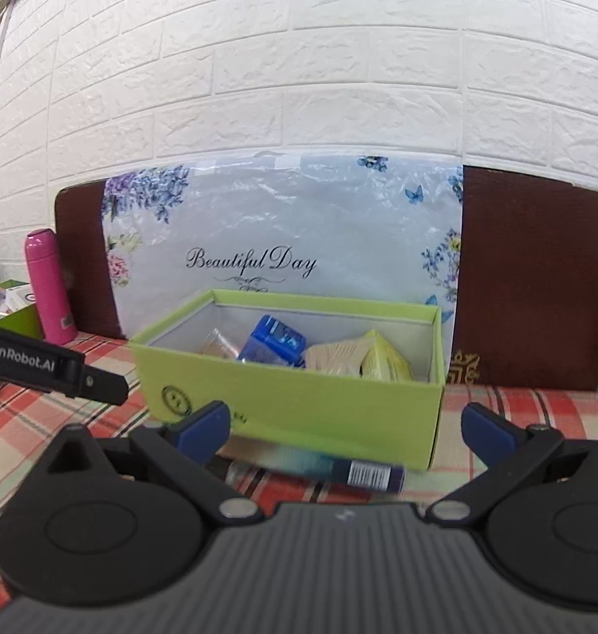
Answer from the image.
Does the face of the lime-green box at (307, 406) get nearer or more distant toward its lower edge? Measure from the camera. more distant
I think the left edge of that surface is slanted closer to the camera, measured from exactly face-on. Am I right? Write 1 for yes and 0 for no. 0
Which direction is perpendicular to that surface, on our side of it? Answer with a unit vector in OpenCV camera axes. x=-0.33, y=0.38, z=-0.86
